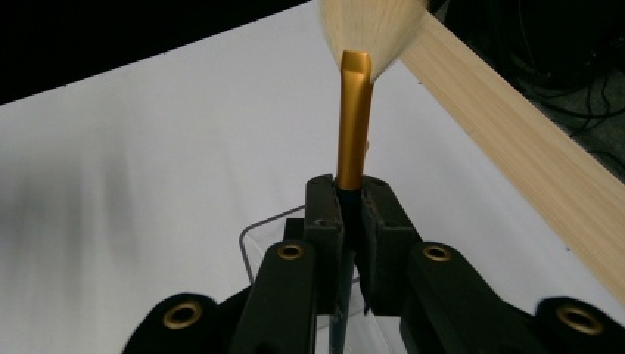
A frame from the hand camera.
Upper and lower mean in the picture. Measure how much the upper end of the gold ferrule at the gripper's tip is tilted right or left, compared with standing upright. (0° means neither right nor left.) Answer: right by 4°
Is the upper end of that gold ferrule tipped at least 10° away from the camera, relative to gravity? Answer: yes
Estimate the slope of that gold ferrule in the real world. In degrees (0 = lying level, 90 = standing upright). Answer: 57°
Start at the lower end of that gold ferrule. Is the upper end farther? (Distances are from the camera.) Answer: no
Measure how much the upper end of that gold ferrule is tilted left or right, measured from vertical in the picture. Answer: right by 4°
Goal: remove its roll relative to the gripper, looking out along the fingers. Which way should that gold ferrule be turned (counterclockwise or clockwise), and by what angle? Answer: 0°
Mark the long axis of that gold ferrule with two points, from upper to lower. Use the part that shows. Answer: (x=359, y=51) and (x=349, y=189)
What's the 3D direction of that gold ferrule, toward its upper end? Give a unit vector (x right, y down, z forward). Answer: (0.01, -0.89, -0.45)
